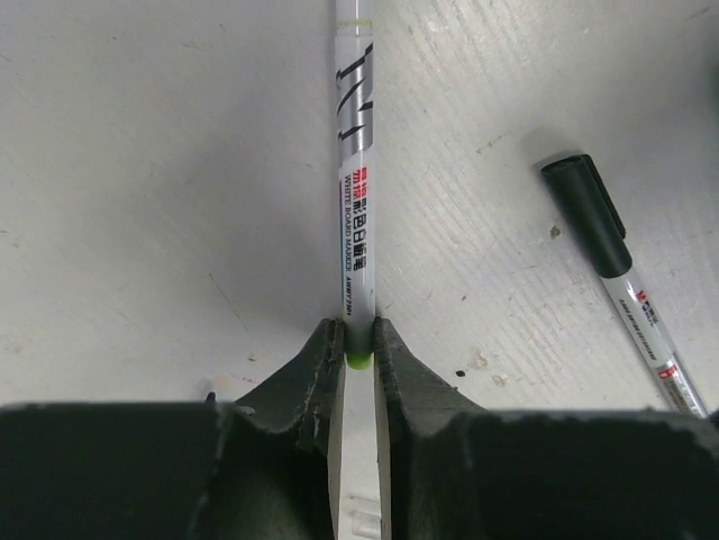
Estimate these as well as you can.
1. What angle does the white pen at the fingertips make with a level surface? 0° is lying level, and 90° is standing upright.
3 deg
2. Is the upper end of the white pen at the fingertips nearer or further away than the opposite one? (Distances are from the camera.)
nearer
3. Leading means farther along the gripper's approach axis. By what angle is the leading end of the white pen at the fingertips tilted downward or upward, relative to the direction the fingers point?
up by 64 deg
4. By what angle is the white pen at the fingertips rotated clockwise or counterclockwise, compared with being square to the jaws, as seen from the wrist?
0 deg
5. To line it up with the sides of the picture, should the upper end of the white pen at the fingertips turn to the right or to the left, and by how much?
0 deg
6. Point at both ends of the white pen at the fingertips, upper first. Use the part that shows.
(356, 0) and (357, 368)
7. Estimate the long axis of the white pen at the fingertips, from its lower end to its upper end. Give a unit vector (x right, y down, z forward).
x=0.00, y=-0.91, z=-0.40
